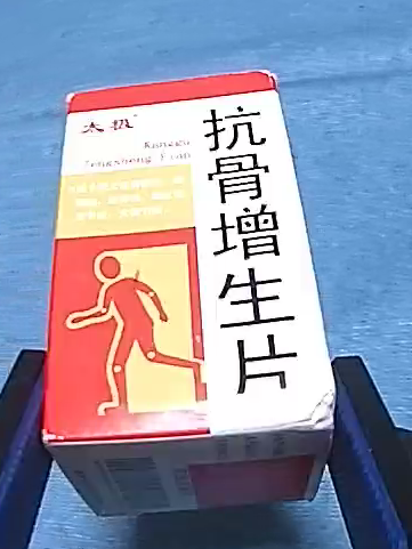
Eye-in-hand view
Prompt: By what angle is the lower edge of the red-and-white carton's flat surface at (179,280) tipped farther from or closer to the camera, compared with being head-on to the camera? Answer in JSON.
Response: {"direction": "closer", "degrees": 33}

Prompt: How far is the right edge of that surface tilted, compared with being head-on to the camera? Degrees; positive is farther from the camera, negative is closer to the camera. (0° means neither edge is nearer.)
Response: -8

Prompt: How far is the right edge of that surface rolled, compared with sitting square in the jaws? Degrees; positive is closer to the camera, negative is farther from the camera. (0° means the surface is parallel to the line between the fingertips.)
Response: 7

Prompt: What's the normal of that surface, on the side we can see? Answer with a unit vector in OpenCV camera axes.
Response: x=-0.09, y=-0.55, z=-0.83

